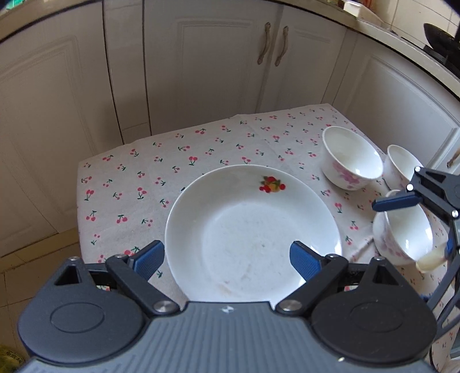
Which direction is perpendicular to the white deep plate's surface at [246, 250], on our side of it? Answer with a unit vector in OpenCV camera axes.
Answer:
[0.13, -0.62, -0.77]
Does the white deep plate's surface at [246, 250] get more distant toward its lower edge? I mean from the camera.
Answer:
Nope
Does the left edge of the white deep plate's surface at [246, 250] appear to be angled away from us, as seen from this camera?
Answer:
Nope
